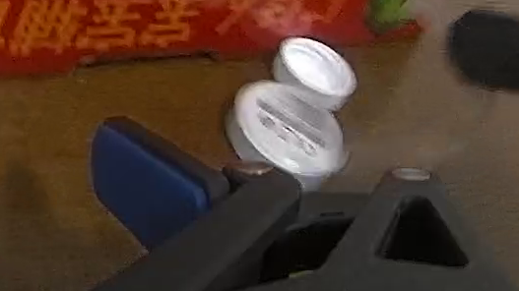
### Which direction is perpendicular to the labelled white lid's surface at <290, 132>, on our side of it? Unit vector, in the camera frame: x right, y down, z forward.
x=0.42, y=-0.66, z=-0.62

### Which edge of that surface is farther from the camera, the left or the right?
The right edge.

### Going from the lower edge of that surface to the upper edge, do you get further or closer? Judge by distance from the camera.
Further.

